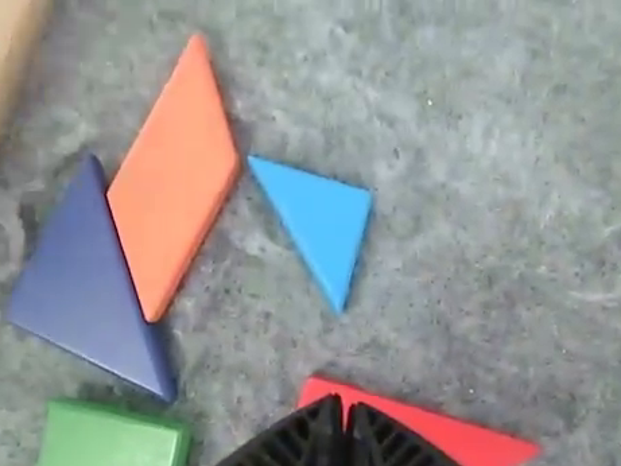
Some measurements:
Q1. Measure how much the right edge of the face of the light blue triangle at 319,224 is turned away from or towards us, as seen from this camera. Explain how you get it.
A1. Normal (right, down, forward): (-0.02, -0.11, -0.99)
Result: 0°

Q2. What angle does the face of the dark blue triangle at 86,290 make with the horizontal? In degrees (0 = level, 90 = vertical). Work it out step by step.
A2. Normal (right, down, forward): (-0.04, -0.12, -0.99)
Up: (-0.04, -0.12, -0.99)
Result: 0°

